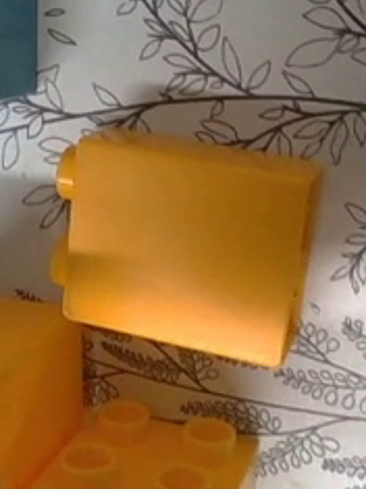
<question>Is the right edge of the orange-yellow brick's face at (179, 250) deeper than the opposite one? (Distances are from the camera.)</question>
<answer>no</answer>
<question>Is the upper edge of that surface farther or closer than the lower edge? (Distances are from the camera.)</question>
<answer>closer</answer>
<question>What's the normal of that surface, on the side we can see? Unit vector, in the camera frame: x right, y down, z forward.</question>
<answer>x=-0.30, y=0.26, z=-0.92</answer>
